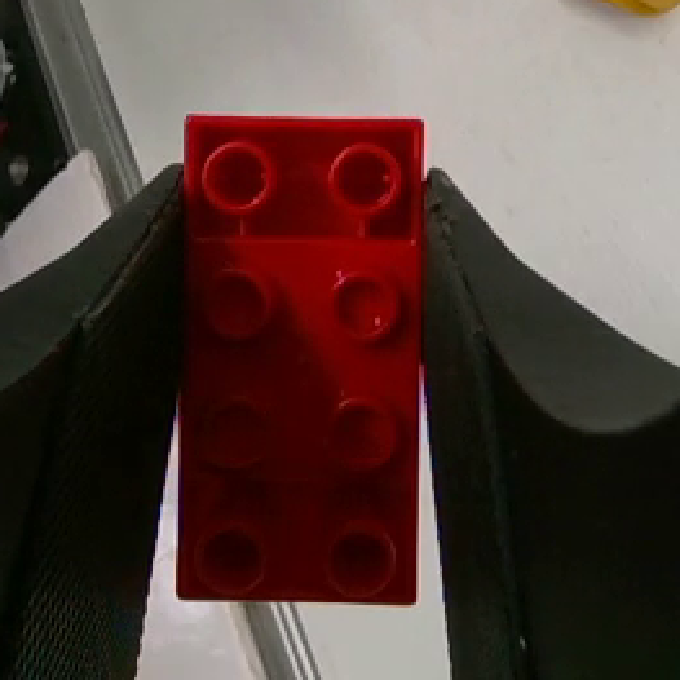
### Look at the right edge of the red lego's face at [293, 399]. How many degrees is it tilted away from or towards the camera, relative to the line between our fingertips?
1 deg towards the camera

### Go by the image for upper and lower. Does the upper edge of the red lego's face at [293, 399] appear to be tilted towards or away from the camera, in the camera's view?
Towards the camera

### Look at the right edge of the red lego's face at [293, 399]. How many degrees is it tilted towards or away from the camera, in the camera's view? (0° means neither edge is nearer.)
4 deg towards the camera

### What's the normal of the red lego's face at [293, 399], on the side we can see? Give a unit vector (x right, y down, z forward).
[-0.02, 0.25, -0.97]

